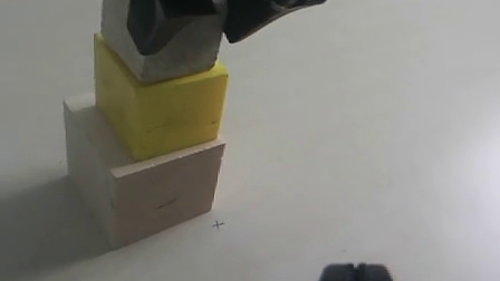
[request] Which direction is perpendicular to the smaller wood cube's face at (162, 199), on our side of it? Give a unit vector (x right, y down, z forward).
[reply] x=0.54, y=0.65, z=-0.53
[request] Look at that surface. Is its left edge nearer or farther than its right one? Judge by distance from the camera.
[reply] Nearer.
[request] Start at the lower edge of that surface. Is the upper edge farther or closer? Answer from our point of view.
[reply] Closer.
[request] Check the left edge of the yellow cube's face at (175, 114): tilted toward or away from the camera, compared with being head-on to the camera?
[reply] Toward.
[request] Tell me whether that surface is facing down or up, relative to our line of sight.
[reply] Down.
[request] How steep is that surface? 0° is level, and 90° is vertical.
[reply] 89 degrees.
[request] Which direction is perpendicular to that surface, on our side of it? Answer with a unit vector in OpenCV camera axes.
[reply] x=0.50, y=0.66, z=-0.56
